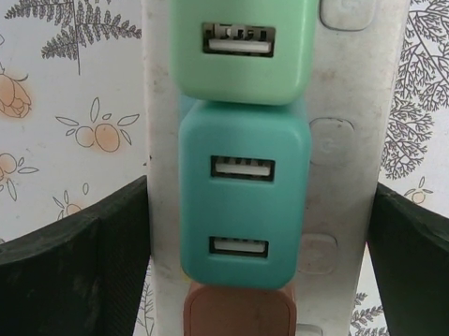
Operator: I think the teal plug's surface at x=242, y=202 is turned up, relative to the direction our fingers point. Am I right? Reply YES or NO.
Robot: YES
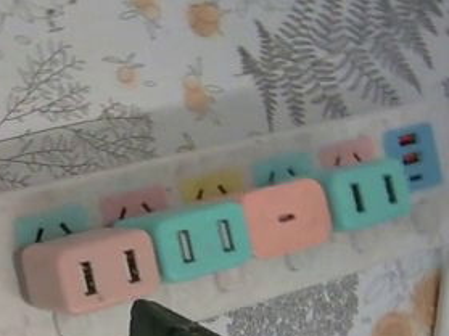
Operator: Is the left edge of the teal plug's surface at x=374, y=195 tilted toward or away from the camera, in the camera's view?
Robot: Toward the camera
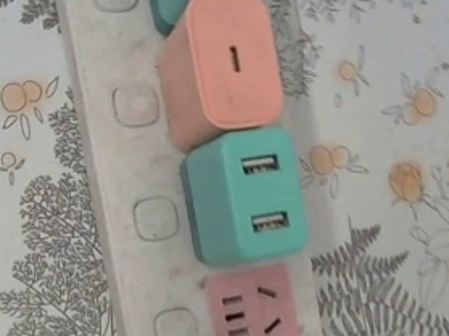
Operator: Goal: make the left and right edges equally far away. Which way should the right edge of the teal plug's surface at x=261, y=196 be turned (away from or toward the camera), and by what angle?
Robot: Turn it toward the camera by 24 deg
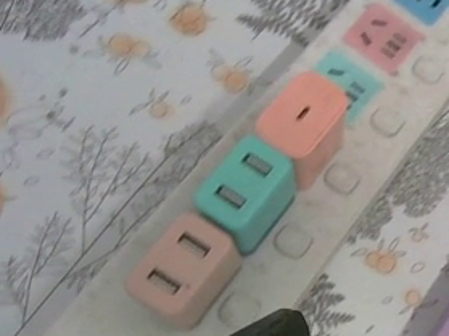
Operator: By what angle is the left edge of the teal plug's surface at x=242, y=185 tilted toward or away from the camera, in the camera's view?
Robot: Away from the camera by 5 deg
